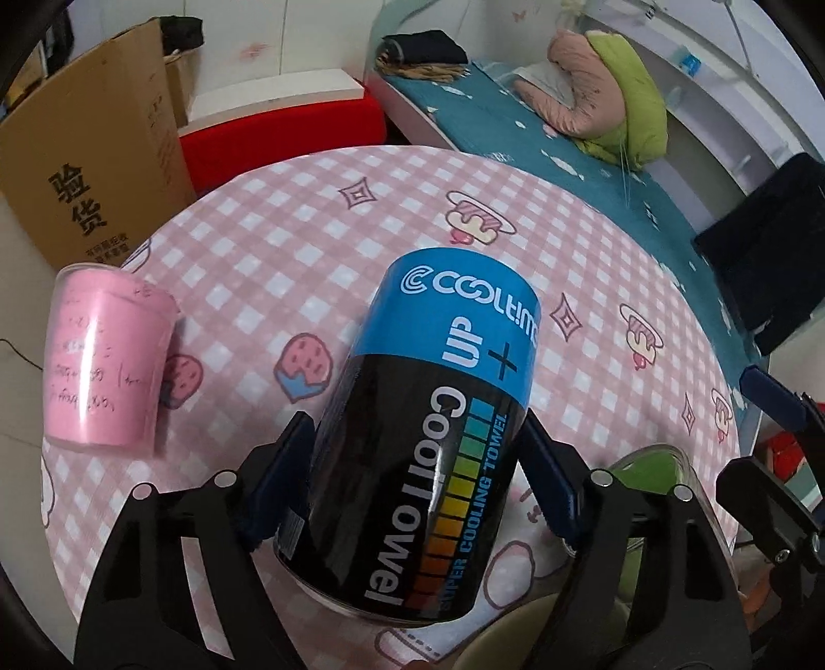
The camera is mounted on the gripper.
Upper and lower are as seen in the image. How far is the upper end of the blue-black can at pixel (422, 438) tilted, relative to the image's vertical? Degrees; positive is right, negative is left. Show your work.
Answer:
Ends: upper (473, 251); lower (363, 617)
Result: 17
